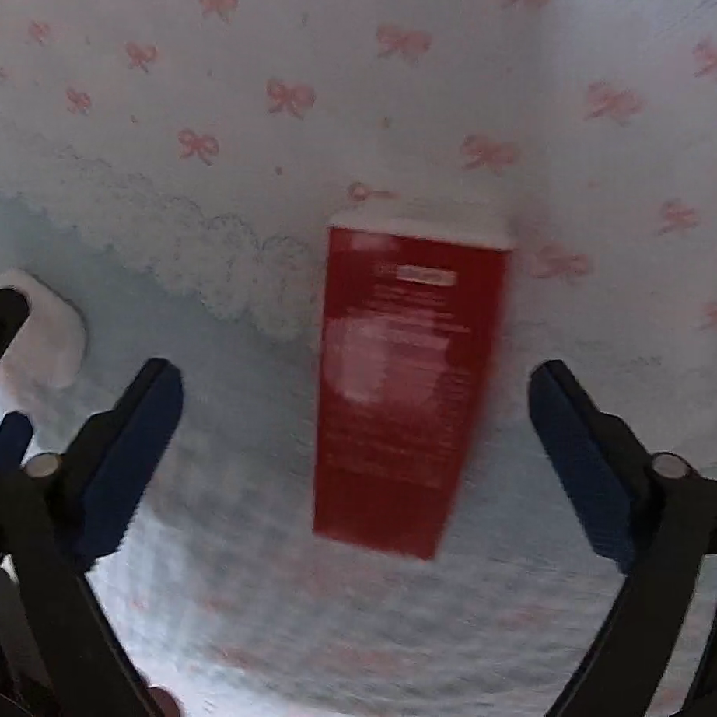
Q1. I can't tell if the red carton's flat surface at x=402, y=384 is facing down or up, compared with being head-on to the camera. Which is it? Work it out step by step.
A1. Normal (right, down, forward): (-0.24, 0.47, -0.85)
Result: down

